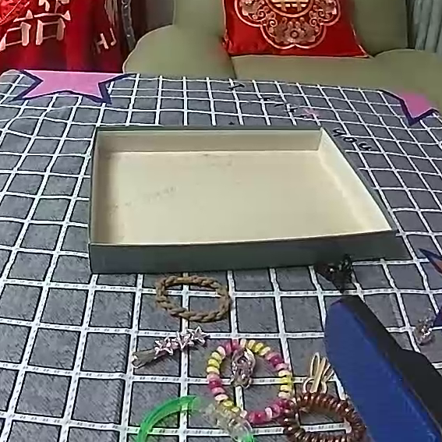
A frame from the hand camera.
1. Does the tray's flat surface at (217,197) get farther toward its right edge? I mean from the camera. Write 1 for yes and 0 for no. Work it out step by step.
Normal (right, down, forward): x=0.13, y=-0.78, z=-0.62
Result: 1
